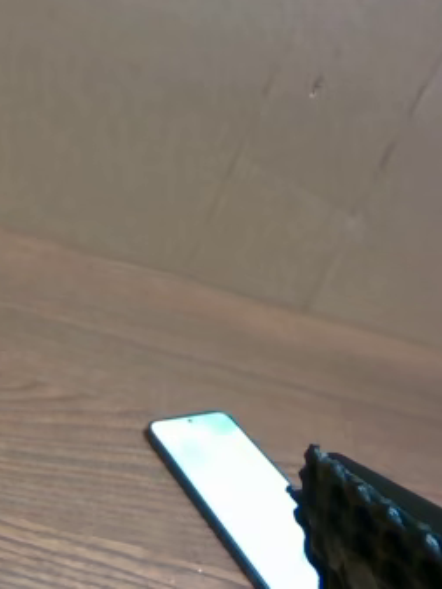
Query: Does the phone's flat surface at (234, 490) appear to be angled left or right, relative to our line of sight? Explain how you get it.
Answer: Normal (right, down, forward): [0.38, -0.83, -0.41]
Result: Right.
